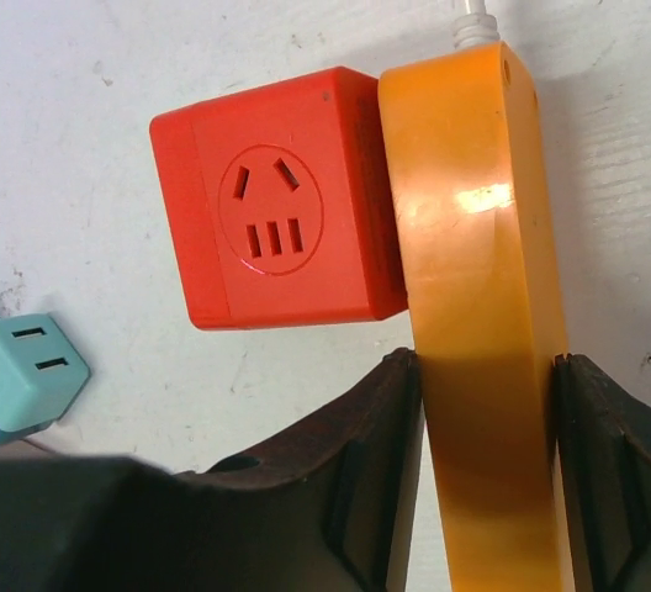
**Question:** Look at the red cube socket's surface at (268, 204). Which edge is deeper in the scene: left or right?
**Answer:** the left edge

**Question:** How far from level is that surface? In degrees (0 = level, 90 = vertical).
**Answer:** 3°

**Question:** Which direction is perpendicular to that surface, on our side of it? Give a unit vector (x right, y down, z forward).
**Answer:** (-0.54, 0.18, -0.82)

